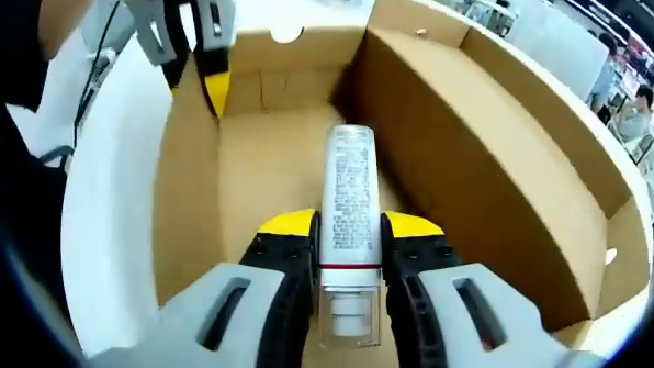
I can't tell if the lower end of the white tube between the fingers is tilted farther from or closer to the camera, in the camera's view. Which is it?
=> closer
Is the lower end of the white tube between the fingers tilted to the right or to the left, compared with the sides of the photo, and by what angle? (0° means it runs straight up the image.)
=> 0°
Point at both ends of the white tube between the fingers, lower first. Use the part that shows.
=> [349, 346] and [350, 125]
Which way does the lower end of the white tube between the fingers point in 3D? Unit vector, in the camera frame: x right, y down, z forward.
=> x=-0.05, y=0.92, z=-0.39
